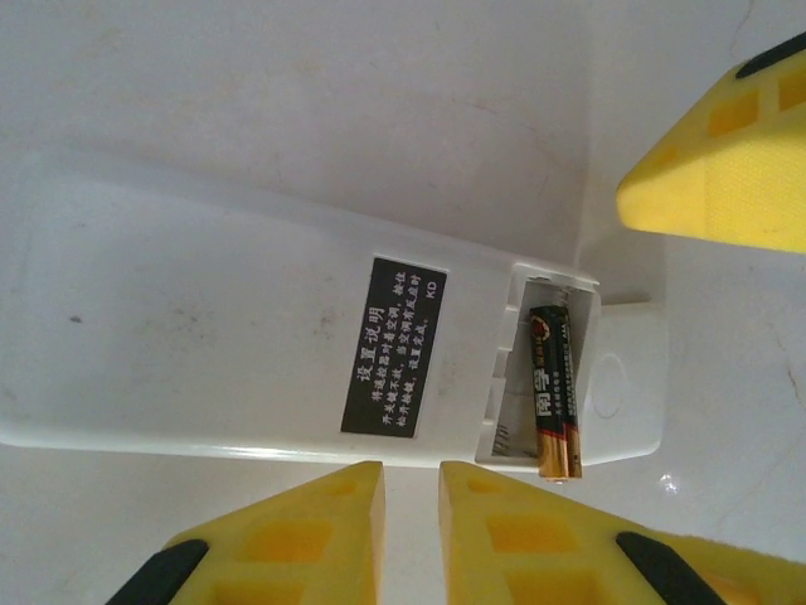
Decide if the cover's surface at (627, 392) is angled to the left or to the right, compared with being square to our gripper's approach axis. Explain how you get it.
Normal (right, down, forward): x=0.28, y=0.09, z=-0.95
Fingers: x=0.01, y=-0.43, z=0.90
Result: right
